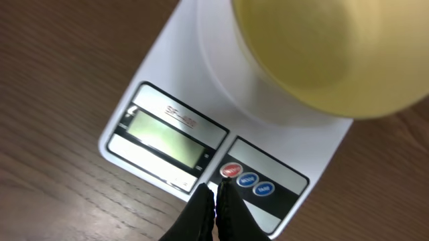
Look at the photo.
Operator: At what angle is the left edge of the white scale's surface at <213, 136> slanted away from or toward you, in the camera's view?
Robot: 4° toward me.
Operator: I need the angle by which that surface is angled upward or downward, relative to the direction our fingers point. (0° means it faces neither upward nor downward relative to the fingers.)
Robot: 17° upward.
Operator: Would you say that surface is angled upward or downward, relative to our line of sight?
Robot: Downward.
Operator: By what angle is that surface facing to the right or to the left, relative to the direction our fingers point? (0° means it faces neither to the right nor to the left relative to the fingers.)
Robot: 5° to the right.
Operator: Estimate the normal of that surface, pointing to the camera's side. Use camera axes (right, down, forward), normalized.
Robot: [0.08, 0.15, -0.99]
